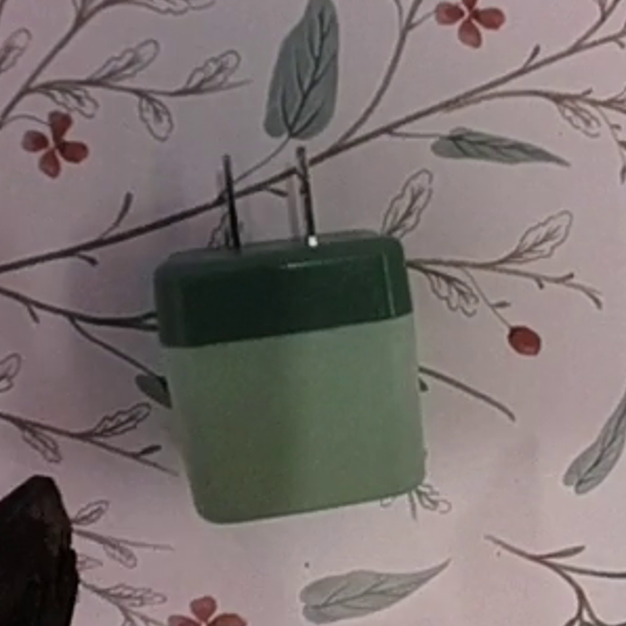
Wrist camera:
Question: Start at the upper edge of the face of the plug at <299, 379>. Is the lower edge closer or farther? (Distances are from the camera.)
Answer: farther

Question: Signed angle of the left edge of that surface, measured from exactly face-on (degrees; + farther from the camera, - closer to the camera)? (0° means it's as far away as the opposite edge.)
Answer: -6

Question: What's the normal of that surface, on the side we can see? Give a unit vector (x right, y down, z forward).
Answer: x=0.13, y=0.16, z=-0.98

